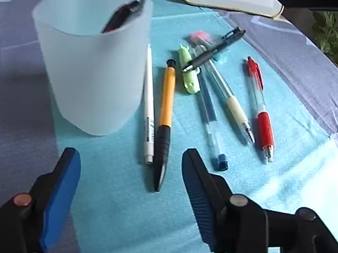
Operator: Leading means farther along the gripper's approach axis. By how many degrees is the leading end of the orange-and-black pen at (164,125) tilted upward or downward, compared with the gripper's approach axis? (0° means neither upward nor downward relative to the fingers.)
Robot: 34° up.
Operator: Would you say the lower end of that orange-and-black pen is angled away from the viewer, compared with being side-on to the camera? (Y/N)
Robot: N
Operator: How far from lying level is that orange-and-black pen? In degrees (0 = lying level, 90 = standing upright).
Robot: 3°.
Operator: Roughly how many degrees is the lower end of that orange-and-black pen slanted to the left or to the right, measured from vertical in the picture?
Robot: 6° left.
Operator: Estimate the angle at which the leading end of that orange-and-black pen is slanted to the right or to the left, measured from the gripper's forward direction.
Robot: 12° right.
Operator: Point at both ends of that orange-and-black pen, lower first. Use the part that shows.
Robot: (156,191) and (171,59)
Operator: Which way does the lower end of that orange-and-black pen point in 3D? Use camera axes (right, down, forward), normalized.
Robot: [-0.08, 0.83, -0.55]
